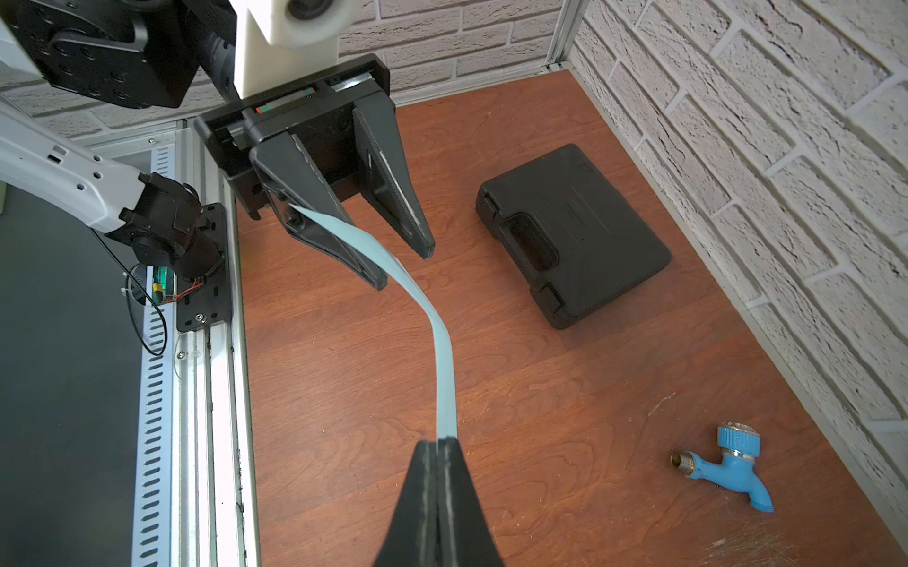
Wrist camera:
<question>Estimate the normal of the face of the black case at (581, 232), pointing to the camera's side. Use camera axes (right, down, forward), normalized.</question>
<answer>(0.05, -0.39, -0.92)</answer>
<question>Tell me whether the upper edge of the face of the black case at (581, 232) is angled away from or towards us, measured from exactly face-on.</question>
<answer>away</answer>
